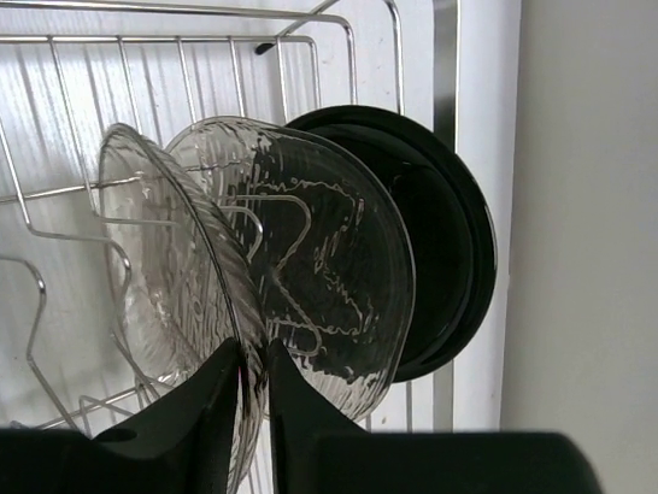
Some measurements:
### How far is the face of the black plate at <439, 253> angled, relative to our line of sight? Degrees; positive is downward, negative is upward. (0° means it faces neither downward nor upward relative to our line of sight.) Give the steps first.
Normal (right, down, forward): [-0.40, 0.23, -0.89]
Result: 14

